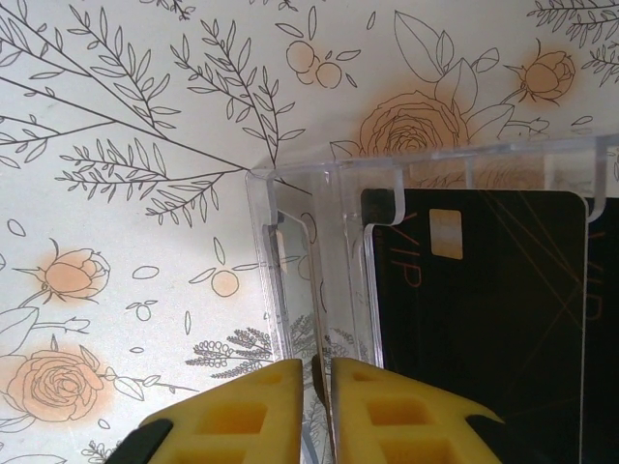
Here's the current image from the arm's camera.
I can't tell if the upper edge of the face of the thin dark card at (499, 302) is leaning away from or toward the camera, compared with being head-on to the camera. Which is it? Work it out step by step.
Normal (right, down, forward): (-0.80, 0.20, -0.56)
Result: Toward
